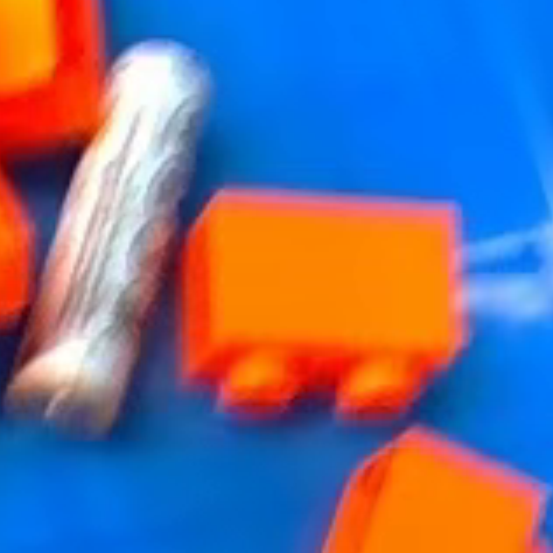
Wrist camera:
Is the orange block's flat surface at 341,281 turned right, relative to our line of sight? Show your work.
Normal (right, down, forward): [0.35, -0.39, -0.85]
Result: Yes
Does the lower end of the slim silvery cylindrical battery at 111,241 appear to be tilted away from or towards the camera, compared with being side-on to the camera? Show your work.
Ends: lower 55,425; upper 172,44
Axis, upper to lower (right, down, forward): [-0.21, 0.84, -0.50]
Result: Towards
